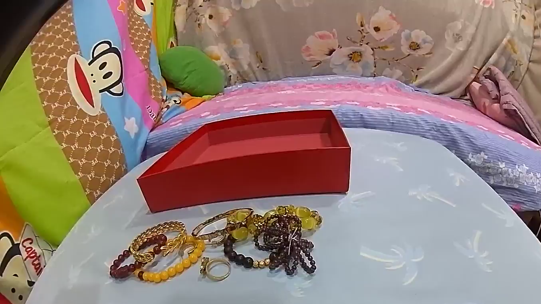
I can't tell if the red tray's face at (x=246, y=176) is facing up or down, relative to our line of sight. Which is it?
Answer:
down
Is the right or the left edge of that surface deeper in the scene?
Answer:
left
